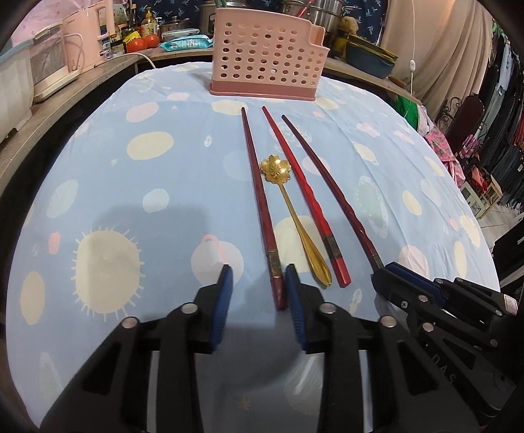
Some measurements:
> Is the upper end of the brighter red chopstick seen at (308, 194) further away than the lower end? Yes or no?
yes
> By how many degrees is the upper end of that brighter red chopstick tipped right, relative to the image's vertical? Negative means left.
-25
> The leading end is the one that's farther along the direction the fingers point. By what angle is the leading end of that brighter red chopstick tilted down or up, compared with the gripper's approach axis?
42° up
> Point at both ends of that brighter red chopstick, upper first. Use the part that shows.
(263, 106) and (346, 286)
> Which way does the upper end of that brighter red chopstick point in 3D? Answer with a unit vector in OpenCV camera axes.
x=-0.23, y=-0.82, z=0.52
